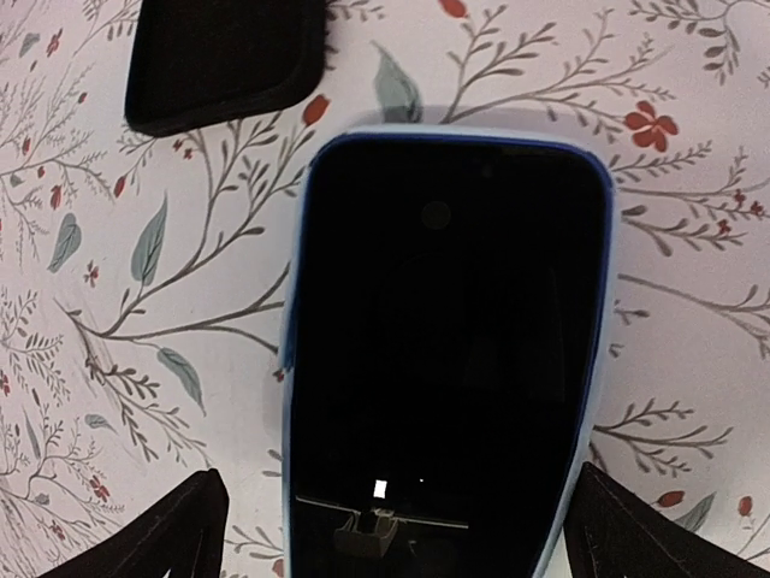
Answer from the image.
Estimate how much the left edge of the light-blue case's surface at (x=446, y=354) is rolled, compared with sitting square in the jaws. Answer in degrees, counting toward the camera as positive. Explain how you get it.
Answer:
Normal (right, down, forward): (-0.23, 0.05, -0.97)
Line between the fingertips: (1.00, -0.02, -0.01)
Result: -13
